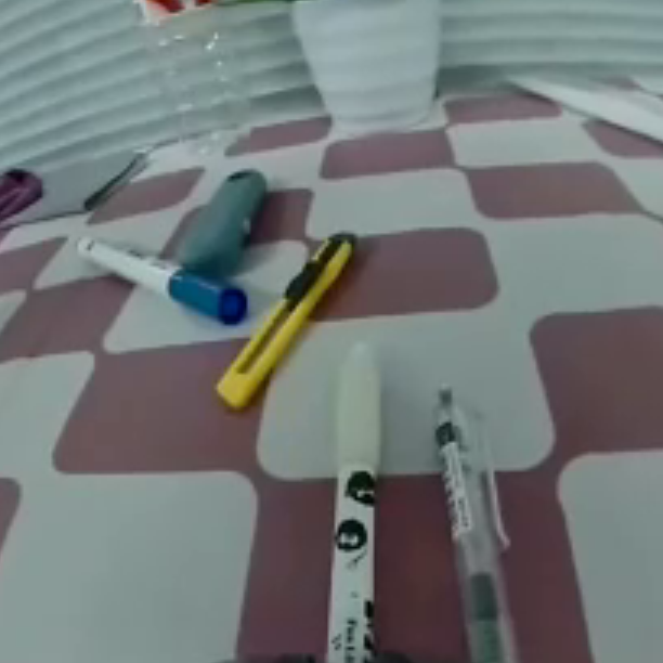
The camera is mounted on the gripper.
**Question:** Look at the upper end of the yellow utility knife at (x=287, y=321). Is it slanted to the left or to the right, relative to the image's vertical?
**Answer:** right

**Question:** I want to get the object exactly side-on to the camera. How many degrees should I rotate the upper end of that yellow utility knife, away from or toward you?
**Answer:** turn it 34 degrees toward me

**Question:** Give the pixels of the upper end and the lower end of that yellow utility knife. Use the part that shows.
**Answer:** (x=349, y=235) and (x=227, y=407)

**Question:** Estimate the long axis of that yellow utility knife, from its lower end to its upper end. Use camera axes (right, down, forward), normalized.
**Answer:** x=0.45, y=-0.70, z=0.56

